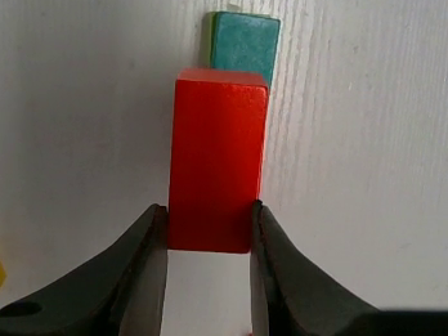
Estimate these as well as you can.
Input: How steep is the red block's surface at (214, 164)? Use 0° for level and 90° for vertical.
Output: 6 deg.
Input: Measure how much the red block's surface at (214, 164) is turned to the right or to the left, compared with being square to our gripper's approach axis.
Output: 2 deg to the right.
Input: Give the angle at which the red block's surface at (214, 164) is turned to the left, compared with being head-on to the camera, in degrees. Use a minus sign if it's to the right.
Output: 0
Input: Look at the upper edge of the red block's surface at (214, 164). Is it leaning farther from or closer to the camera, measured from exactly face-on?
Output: Closer to the camera.
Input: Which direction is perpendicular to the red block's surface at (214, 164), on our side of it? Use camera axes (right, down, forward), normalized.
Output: (0.01, 0.30, -0.95)
